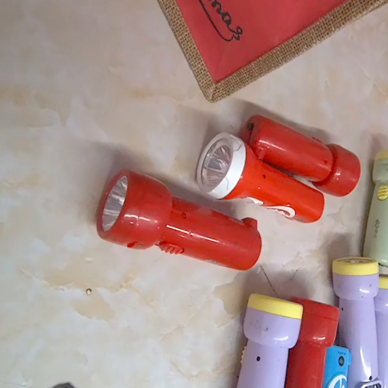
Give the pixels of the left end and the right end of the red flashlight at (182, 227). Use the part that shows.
(99, 201) and (260, 251)
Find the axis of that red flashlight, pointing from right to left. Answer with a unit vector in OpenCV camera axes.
(-0.78, -0.29, -0.55)
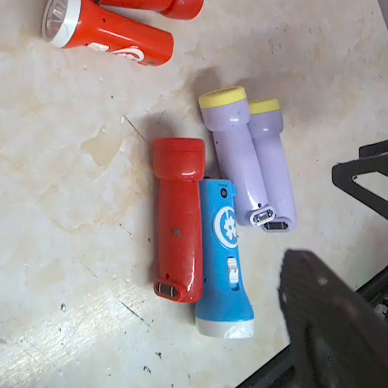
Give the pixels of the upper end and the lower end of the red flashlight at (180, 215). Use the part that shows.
(178, 138) and (181, 302)
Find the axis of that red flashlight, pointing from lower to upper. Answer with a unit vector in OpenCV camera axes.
(0.01, -1.00, -0.07)
